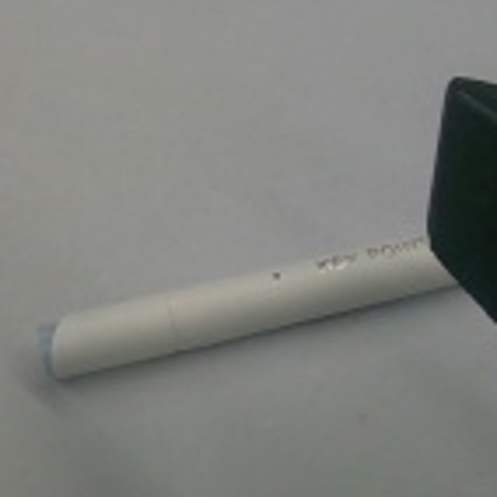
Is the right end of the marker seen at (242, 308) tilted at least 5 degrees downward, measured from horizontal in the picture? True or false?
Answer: false
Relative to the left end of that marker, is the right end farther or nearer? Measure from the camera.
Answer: farther
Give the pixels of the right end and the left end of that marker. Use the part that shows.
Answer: (448, 258) and (46, 354)
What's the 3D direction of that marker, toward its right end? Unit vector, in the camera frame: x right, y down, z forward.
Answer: (0.94, -0.23, 0.25)
